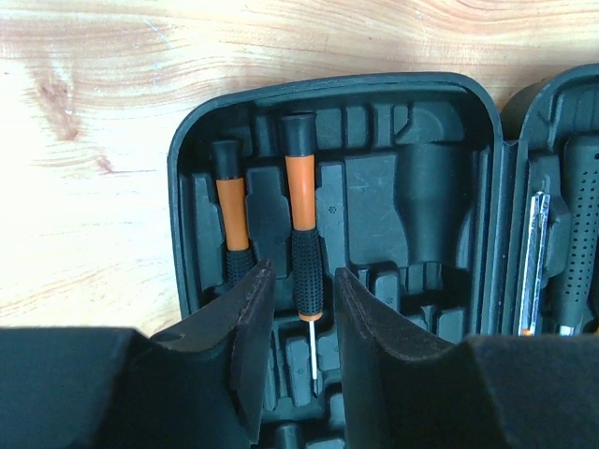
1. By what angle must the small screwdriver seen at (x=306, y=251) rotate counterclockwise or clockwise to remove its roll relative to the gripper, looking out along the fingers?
turn it CW by 6°
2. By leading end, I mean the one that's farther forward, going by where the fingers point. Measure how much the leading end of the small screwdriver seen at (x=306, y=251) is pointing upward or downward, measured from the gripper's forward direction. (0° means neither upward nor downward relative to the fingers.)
up by 60°
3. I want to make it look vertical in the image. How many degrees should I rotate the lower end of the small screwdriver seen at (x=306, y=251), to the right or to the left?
turn it left by 4°
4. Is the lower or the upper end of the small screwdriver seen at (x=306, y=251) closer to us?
upper
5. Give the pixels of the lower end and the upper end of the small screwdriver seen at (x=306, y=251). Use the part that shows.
(x=316, y=396) and (x=296, y=113)
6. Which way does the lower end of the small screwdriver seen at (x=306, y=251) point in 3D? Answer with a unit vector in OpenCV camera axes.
x=0.07, y=0.94, z=0.33
